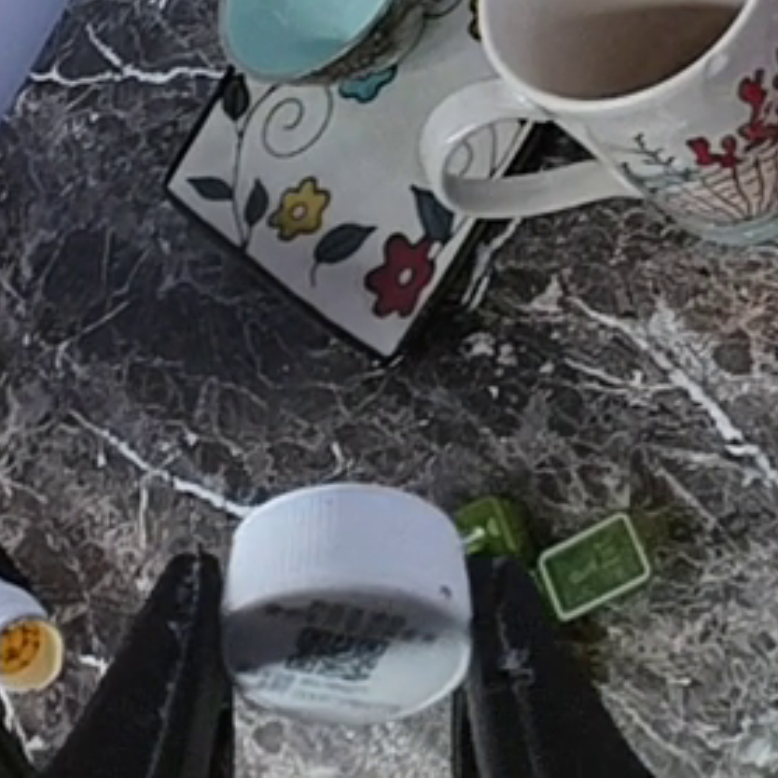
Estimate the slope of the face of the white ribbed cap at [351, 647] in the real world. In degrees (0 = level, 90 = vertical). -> 62 degrees.
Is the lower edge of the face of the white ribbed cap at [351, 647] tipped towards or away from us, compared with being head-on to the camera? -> Away.
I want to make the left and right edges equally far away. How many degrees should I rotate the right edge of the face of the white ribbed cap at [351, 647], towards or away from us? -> Turn it towards us by 3 degrees.
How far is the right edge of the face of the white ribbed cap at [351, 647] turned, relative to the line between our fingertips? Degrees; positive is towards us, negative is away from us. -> -1
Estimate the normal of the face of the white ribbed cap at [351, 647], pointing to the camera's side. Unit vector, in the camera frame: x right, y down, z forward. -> [0.06, 0.59, -0.80]
